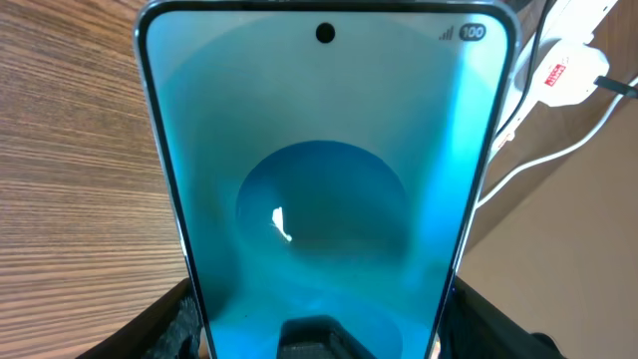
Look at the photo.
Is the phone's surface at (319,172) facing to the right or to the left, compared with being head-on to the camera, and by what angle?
0 degrees
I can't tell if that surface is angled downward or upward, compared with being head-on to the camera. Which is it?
downward
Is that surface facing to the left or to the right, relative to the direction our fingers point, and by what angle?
0 degrees
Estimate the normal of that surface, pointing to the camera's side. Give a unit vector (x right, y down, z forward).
(0.00, 0.40, -0.92)
